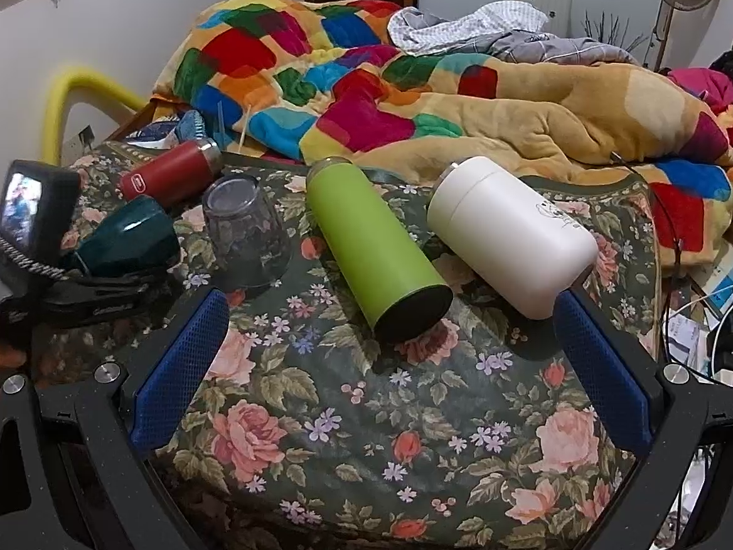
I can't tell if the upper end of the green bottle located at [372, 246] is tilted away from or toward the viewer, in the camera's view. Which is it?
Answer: away from the viewer
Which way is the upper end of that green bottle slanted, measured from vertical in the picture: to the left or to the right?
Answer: to the left
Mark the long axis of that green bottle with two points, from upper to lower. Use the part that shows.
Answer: [323, 158] and [423, 332]
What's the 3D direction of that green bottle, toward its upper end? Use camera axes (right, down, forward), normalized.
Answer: (-0.39, -0.74, 0.54)
